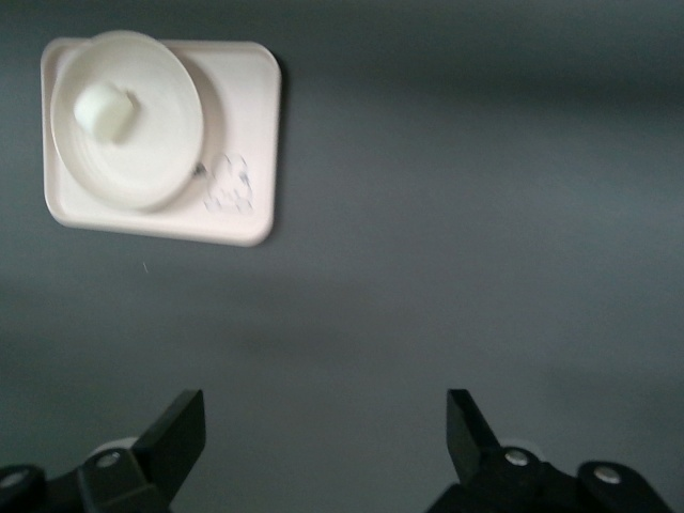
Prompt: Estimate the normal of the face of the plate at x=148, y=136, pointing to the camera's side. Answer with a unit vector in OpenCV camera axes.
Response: x=-0.16, y=0.16, z=-0.97

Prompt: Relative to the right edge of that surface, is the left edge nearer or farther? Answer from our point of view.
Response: Farther.

